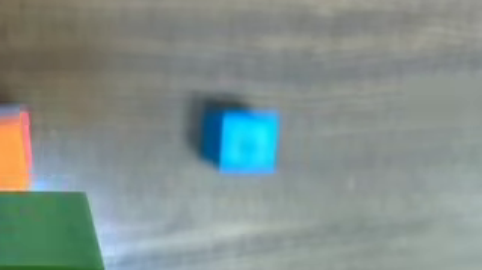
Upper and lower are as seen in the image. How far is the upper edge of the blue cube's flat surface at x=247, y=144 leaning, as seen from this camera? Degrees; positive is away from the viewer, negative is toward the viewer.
-8
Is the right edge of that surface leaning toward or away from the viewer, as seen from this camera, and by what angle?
21° away
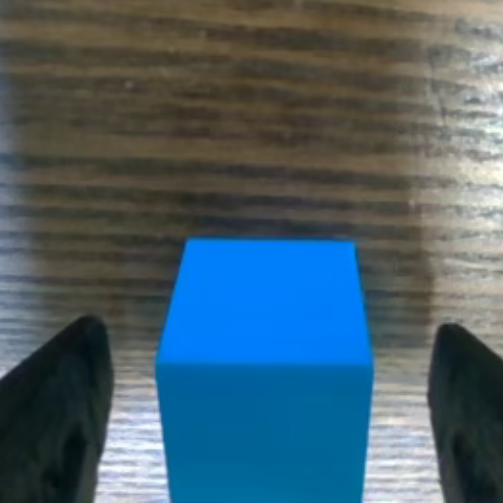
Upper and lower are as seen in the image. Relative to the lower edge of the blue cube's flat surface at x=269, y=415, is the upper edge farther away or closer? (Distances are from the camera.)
Closer
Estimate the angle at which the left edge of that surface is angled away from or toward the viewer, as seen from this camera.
0°
